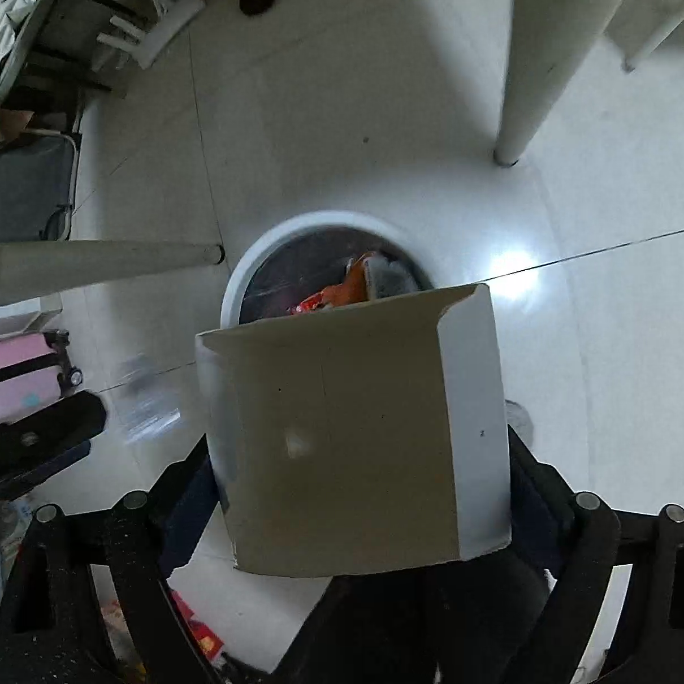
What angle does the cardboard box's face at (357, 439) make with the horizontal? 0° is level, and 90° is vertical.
20 degrees
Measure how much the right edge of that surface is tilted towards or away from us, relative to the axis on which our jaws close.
Towards by 4 degrees
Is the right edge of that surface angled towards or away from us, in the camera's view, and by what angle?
Towards by 5 degrees
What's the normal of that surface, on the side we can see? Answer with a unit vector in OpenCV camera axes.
x=-0.12, y=-0.07, z=-0.99
